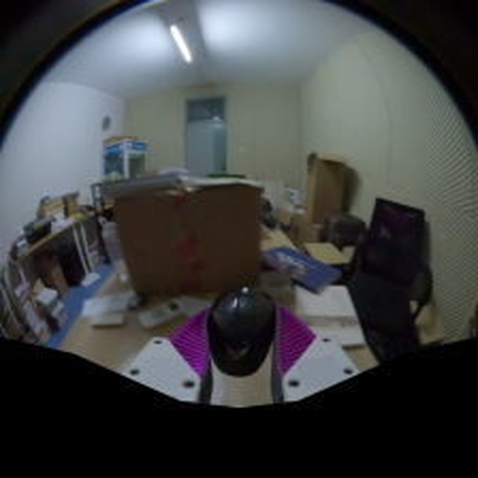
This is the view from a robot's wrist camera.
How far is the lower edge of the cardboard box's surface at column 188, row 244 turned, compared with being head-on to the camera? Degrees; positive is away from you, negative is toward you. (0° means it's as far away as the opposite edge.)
22

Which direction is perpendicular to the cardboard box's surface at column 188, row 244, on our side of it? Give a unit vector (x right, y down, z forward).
x=0.19, y=0.35, z=-0.92

